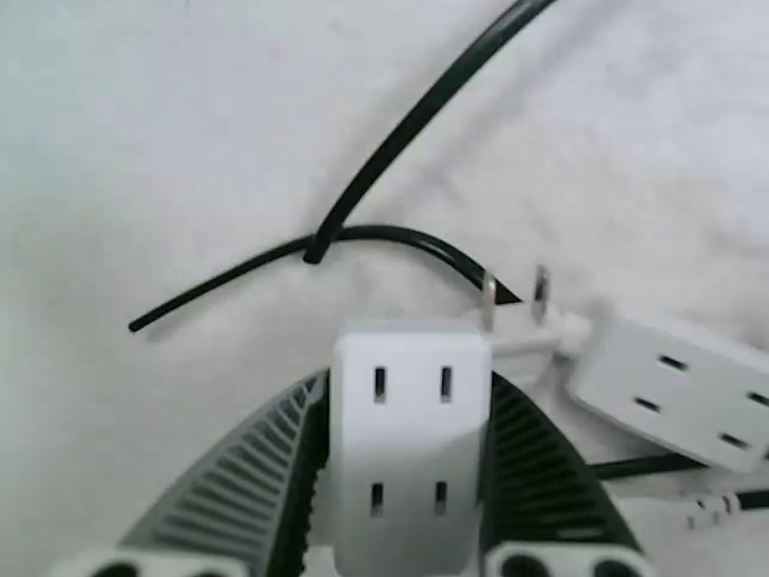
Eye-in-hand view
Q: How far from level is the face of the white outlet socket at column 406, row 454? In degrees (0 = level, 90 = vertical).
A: 14°
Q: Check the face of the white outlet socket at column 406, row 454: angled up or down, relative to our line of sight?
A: down
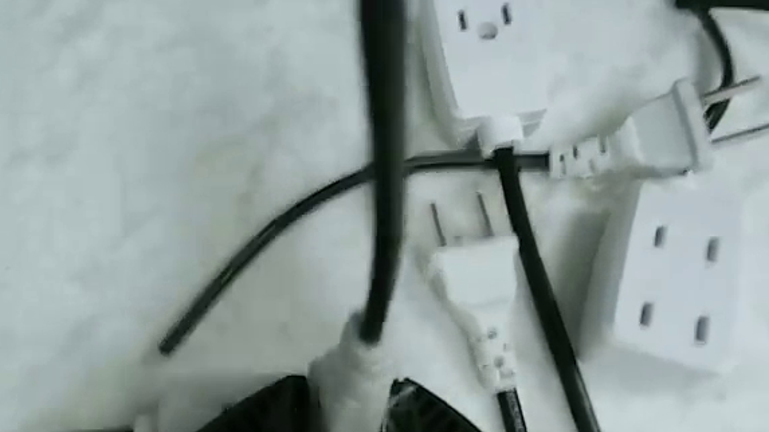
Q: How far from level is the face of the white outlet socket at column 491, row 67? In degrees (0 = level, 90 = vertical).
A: 5°
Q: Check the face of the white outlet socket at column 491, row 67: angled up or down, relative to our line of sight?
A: up
